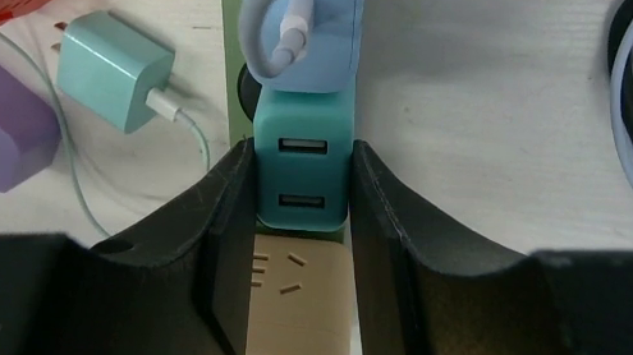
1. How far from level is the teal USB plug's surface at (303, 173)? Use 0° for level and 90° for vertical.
18 degrees
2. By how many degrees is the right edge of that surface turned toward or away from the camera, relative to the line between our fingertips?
3 degrees toward the camera
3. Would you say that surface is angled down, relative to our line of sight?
Yep
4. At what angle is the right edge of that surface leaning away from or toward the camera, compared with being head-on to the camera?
4 degrees toward the camera
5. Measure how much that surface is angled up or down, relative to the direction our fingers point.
28 degrees up
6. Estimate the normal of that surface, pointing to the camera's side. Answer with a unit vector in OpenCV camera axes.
x=-0.04, y=0.53, z=-0.85
